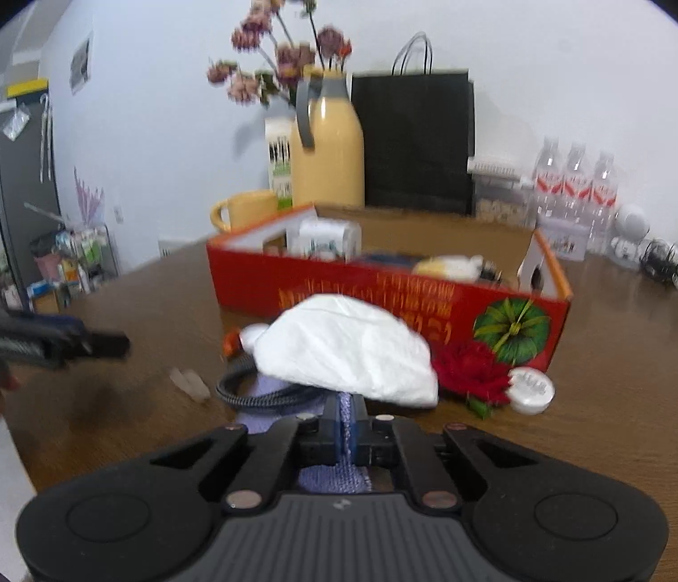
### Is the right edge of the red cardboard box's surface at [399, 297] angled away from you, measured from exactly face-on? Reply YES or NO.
NO

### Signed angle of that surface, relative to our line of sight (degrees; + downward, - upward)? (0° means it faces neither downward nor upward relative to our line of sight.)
27

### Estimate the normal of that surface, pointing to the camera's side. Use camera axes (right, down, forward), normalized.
(-0.42, 0.43, -0.80)

